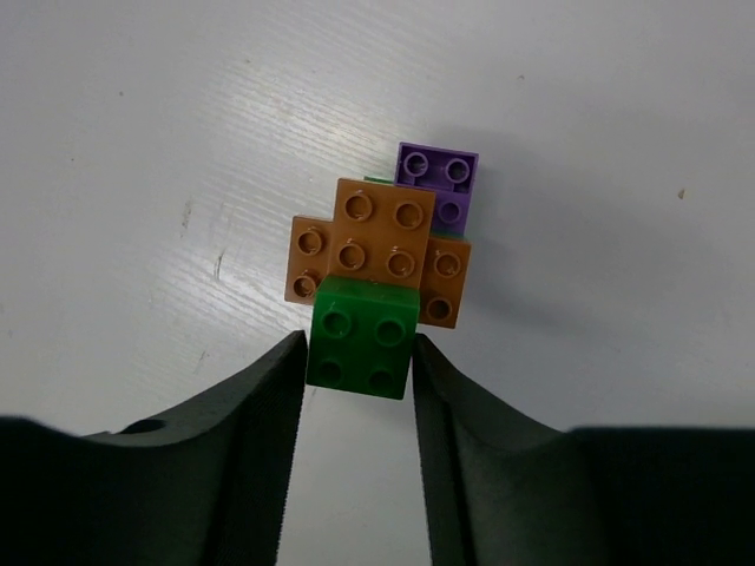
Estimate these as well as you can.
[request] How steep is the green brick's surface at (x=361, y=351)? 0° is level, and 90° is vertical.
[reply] 2 degrees.
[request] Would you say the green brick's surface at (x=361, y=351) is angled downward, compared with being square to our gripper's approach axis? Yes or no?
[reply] No.
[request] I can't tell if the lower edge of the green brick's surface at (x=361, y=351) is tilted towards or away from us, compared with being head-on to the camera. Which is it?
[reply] Away.
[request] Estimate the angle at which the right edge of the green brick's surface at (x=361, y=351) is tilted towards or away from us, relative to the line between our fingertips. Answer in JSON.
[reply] {"direction": "towards", "degrees": 2}
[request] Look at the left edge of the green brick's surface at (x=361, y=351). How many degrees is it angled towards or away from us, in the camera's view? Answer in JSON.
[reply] {"direction": "away", "degrees": 5}
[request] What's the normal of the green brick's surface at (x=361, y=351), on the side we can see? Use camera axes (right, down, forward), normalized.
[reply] [-0.05, 0.24, -0.97]
